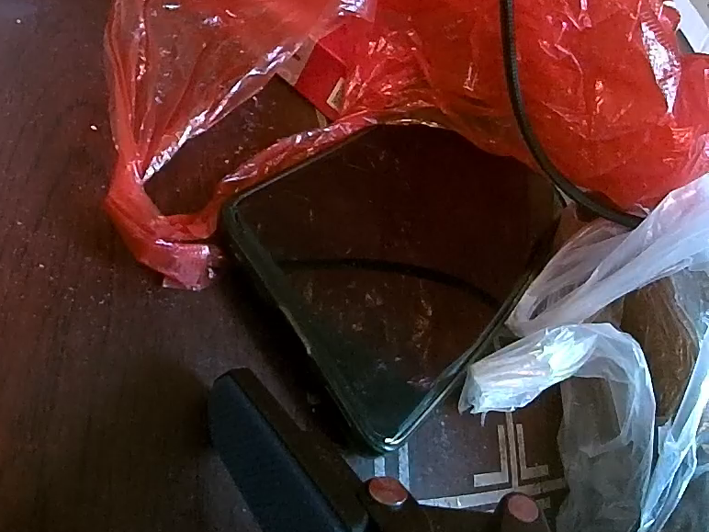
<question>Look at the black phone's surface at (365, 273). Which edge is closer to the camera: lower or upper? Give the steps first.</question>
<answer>Normal (right, down, forward): (0.50, -0.48, -0.73)
Result: the lower edge</answer>
